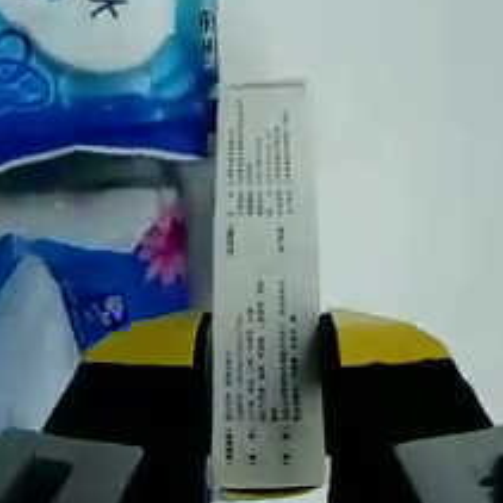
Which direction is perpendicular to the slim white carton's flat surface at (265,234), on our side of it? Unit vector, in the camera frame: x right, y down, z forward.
[-0.03, -0.32, -0.95]
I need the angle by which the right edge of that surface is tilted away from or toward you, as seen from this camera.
0 deg
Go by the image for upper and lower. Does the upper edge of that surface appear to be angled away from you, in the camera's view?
yes
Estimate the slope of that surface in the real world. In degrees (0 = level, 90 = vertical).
23 deg
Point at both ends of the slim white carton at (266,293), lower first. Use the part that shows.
(270,499) and (262,82)
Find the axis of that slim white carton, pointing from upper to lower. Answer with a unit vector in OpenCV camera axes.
[0.01, 0.95, -0.30]
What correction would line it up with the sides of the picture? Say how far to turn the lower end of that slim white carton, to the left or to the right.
turn it 1 deg left
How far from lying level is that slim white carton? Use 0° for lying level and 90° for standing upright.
20 deg
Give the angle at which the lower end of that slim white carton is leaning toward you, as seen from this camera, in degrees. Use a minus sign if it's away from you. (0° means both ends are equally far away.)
15
